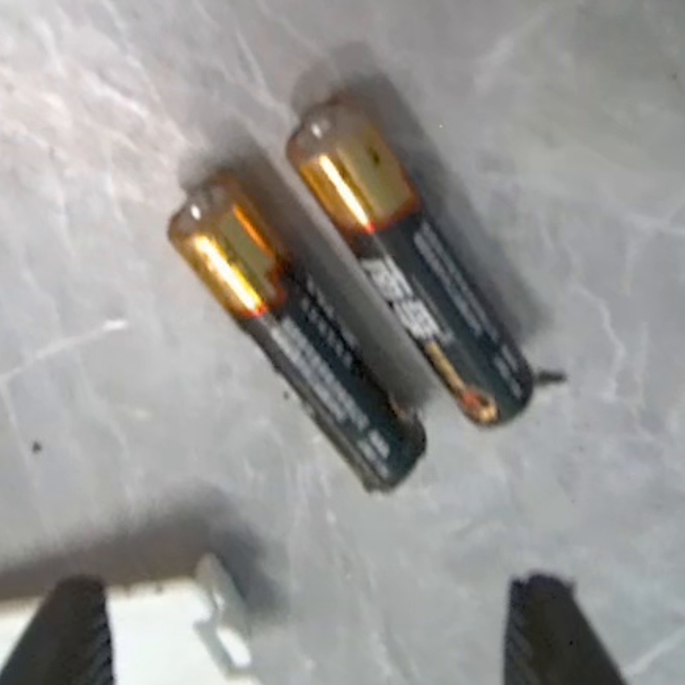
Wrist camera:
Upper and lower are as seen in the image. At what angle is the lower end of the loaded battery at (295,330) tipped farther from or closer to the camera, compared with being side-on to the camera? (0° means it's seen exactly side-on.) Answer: Farther from the camera by 30 deg
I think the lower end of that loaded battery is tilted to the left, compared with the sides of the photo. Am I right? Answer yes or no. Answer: No
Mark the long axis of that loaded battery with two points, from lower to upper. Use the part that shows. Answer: (406,474) and (190,194)
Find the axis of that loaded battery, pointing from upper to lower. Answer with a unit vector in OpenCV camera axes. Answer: [0.55, 0.65, 0.52]
